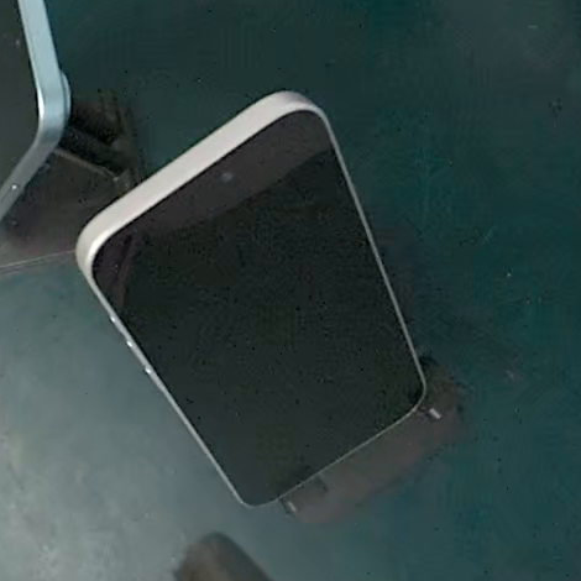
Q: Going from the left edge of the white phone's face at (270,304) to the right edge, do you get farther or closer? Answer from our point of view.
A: farther
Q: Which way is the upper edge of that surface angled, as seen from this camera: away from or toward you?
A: toward
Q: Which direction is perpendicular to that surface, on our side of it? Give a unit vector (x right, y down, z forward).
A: x=0.55, y=0.62, z=-0.56
